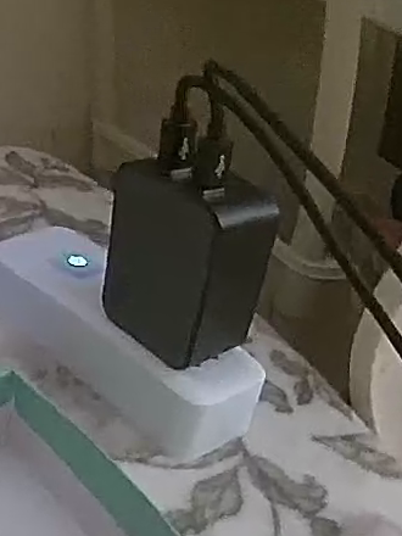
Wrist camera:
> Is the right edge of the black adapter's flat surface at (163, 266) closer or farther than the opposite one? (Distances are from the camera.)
Closer
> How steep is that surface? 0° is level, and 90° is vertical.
88 deg
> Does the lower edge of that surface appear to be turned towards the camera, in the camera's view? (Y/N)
N
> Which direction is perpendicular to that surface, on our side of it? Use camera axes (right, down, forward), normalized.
x=-0.58, y=0.26, z=-0.77
